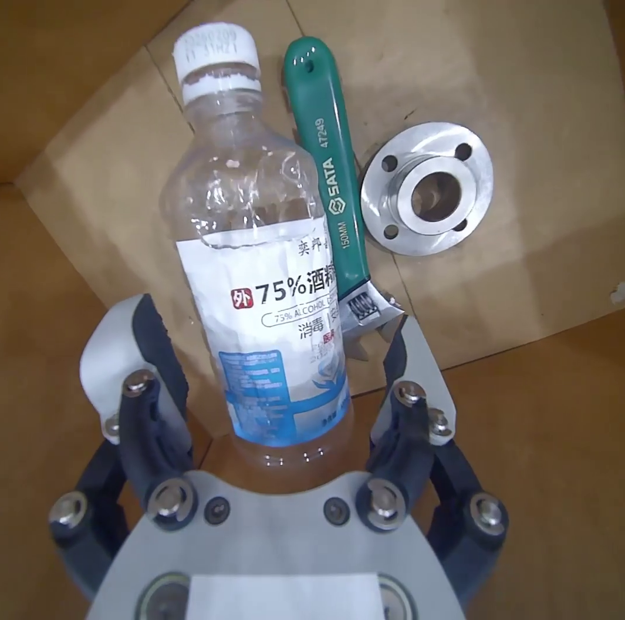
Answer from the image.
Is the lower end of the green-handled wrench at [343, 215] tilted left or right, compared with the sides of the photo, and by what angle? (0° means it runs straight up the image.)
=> right by 13 deg
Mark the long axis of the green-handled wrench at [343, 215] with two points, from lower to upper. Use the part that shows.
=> [374, 357] and [302, 37]
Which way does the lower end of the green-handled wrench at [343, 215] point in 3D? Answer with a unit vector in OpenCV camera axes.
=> x=0.25, y=0.89, z=0.37
